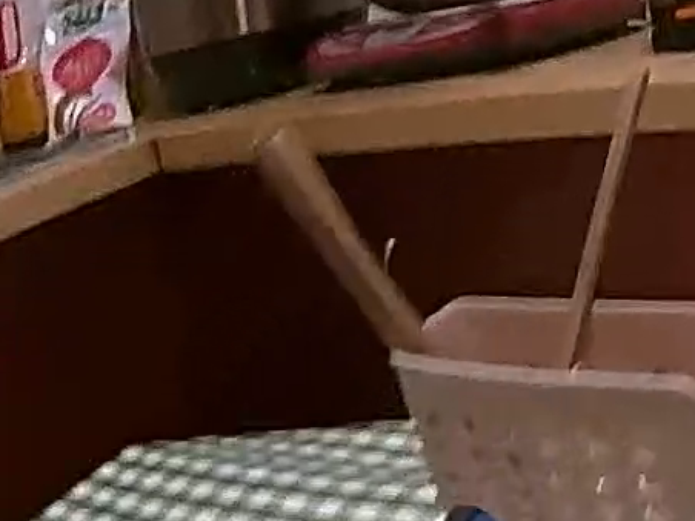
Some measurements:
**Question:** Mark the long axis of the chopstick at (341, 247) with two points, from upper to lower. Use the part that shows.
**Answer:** (268, 136) and (420, 355)

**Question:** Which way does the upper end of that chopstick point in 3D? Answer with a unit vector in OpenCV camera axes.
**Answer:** [-0.57, -0.77, -0.27]

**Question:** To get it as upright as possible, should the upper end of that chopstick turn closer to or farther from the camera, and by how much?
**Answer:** Turn it farther from the camera by 3 deg.

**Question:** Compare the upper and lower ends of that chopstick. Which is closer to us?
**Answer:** Upper.

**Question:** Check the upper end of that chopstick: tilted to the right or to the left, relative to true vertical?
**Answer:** Left.

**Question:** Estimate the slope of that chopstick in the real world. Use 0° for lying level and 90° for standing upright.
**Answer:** 67 deg.

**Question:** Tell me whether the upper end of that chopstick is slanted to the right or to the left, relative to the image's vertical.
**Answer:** Left.

